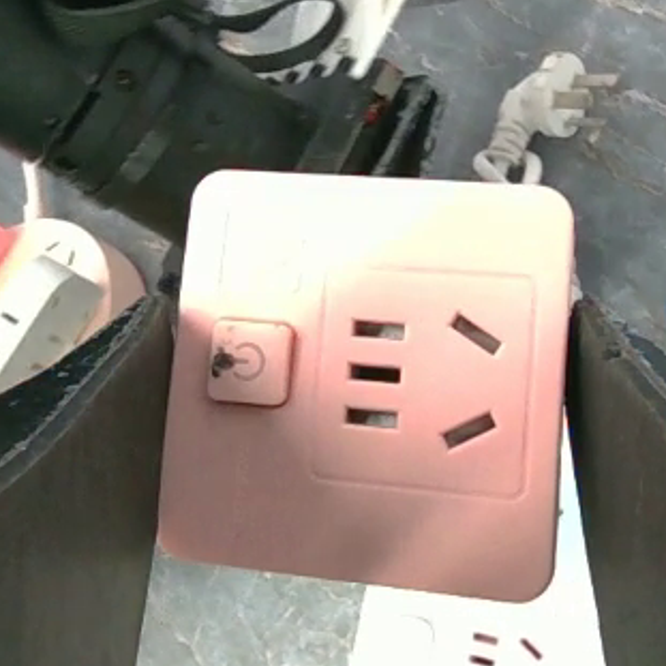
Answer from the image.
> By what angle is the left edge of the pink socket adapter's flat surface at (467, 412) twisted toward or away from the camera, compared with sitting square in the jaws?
Away by 8°.
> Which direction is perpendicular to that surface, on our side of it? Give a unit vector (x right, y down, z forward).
x=-0.19, y=-0.03, z=-0.98
